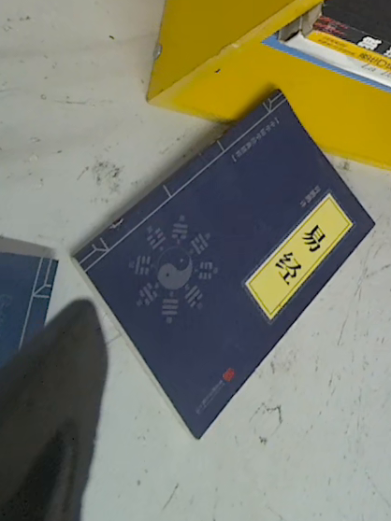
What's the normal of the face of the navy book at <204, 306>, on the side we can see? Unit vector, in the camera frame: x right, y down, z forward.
x=0.38, y=-0.07, z=-0.92
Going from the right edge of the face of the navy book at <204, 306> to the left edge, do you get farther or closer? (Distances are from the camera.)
Closer
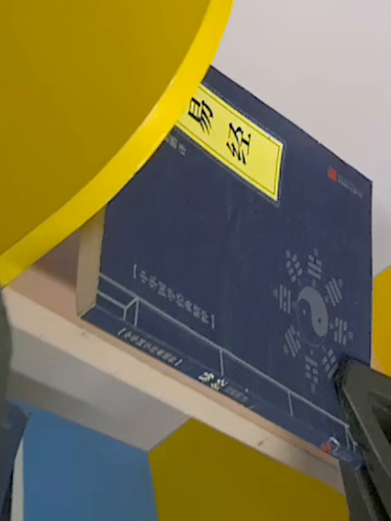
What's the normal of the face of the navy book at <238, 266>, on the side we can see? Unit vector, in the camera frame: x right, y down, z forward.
x=0.67, y=-0.21, z=-0.71
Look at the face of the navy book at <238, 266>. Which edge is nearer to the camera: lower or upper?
Lower
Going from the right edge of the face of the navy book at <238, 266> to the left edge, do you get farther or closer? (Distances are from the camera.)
Closer
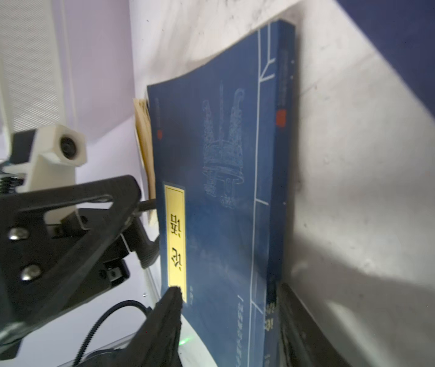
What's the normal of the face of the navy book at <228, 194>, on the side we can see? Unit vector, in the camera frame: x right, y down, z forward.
x=-0.79, y=0.13, z=-0.59
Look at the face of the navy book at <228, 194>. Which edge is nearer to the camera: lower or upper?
Upper
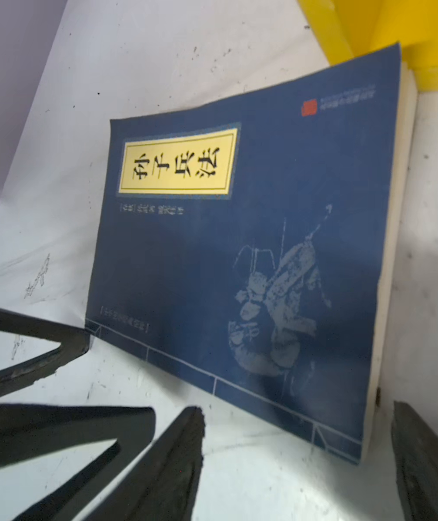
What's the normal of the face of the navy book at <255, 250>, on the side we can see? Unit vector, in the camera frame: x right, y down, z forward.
x=-0.72, y=-0.09, z=-0.69
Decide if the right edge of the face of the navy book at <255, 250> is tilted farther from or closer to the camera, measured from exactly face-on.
Closer
